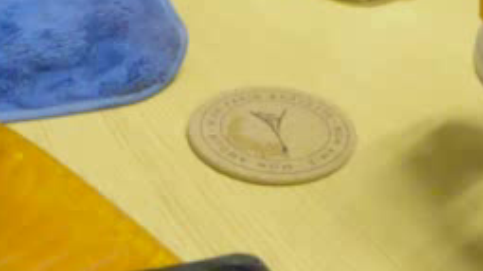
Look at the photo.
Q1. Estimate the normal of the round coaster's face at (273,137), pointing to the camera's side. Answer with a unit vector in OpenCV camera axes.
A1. (0.18, -0.79, -0.59)

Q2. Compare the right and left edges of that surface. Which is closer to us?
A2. the left edge

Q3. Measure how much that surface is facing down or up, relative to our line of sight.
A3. up by 53°

